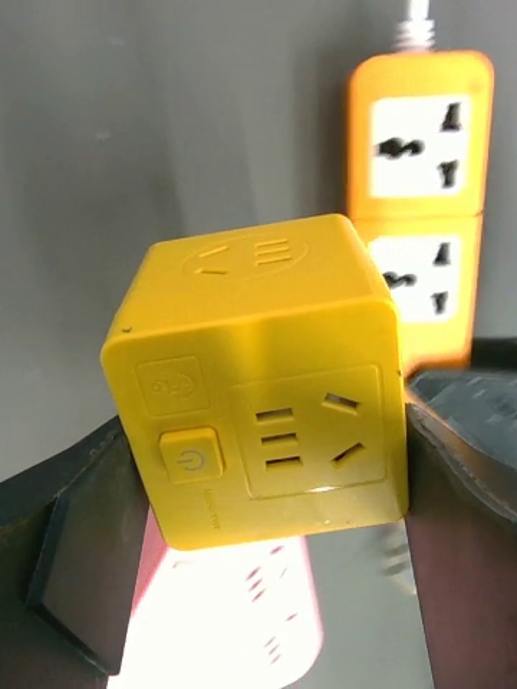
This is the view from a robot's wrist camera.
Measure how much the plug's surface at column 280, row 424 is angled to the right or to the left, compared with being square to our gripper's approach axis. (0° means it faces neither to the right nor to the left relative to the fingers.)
Right by 5°.

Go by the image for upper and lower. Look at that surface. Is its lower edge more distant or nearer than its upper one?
More distant.

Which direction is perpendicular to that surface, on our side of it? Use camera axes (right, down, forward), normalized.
x=0.05, y=0.41, z=-0.91

